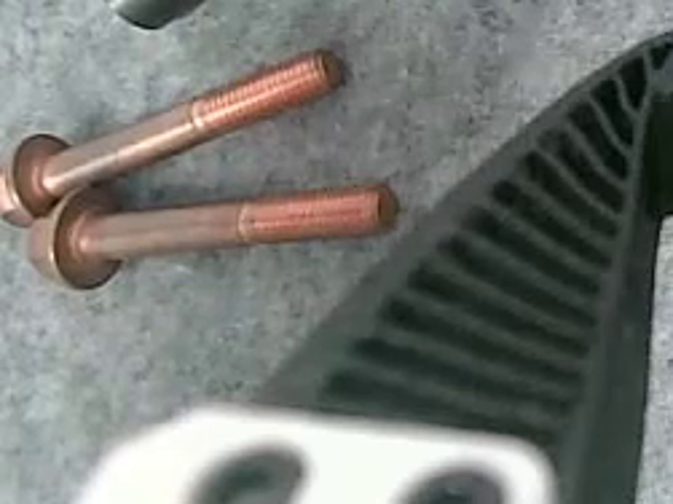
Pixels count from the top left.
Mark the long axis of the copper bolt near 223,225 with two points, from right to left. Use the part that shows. 398,208 and 30,242
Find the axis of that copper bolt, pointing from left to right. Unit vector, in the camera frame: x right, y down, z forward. [0.84, -0.03, -0.54]
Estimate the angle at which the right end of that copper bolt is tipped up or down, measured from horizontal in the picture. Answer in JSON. {"direction": "up", "degrees": 5}
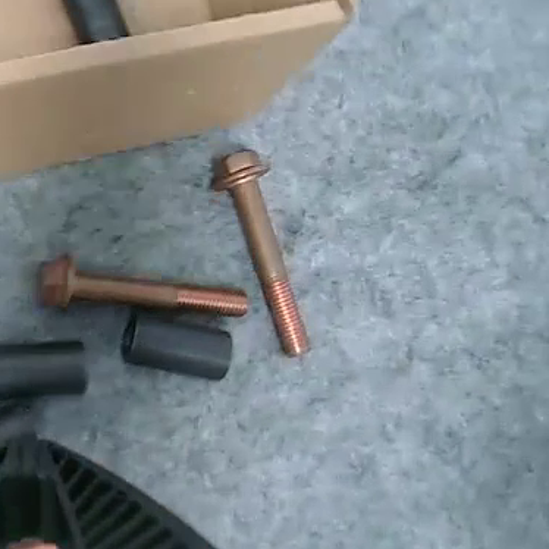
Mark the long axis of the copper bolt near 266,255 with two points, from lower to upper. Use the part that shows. 299,355 and 232,154
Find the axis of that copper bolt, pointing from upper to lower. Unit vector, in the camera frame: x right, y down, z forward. [0.31, 0.95, 0.01]
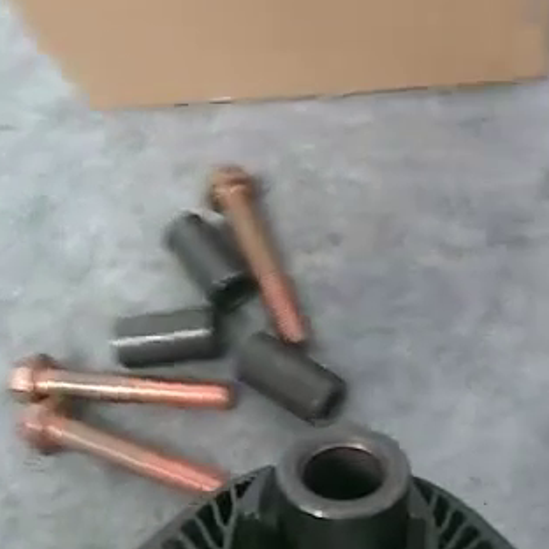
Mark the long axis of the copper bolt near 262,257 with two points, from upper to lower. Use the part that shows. 222,166 and 299,343
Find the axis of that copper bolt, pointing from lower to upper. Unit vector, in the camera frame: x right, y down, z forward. [-0.34, -0.79, 0.50]
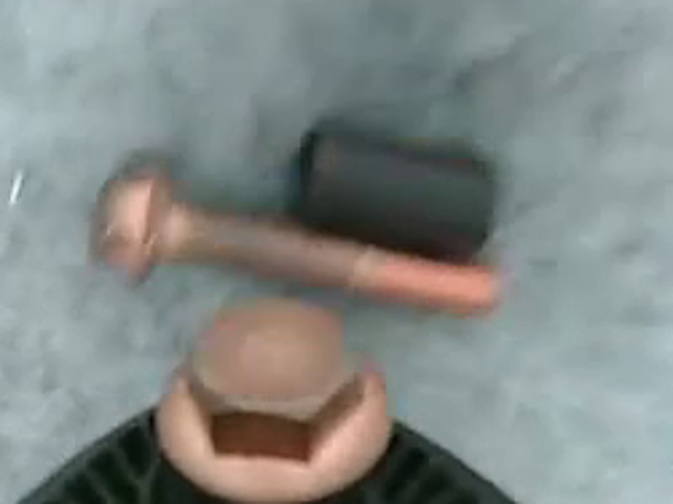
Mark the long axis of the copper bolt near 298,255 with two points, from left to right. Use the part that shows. 96,212 and 499,299
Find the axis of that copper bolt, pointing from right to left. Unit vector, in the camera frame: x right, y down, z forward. [-0.91, -0.20, -0.35]
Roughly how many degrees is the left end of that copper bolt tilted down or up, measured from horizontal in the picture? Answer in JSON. {"direction": "up", "degrees": 12}
